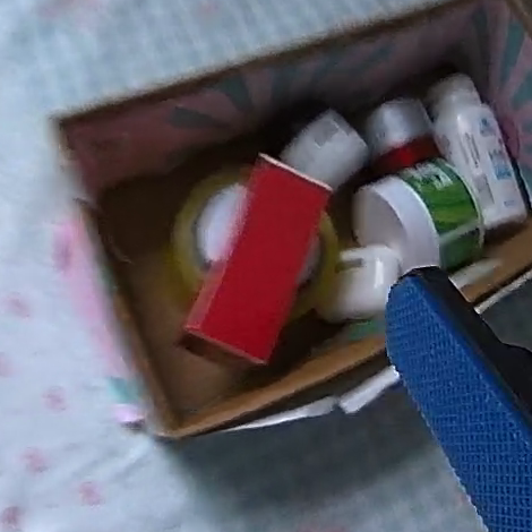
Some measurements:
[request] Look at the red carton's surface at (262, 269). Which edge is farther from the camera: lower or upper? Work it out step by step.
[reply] Normal (right, down, forward): (0.31, -0.27, -0.91)
Result: Upper
